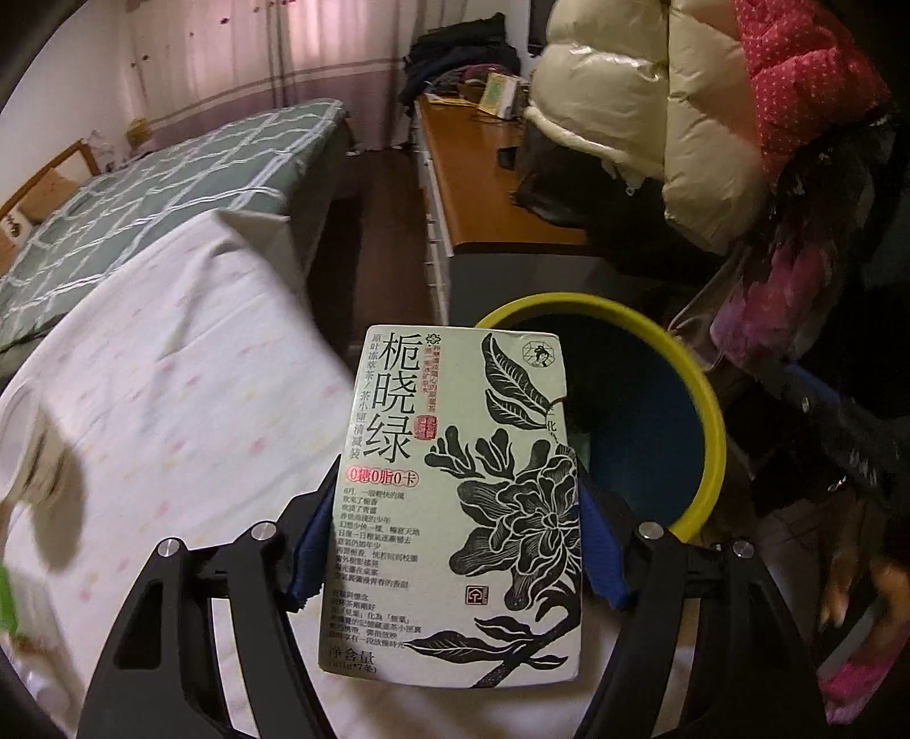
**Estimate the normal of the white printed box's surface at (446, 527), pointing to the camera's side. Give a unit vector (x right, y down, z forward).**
(0.04, -0.57, -0.82)

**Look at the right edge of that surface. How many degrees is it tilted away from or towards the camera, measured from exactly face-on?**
1 deg away from the camera

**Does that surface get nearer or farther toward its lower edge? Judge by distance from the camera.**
nearer

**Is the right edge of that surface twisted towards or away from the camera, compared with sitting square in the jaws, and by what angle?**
1 deg away from the camera

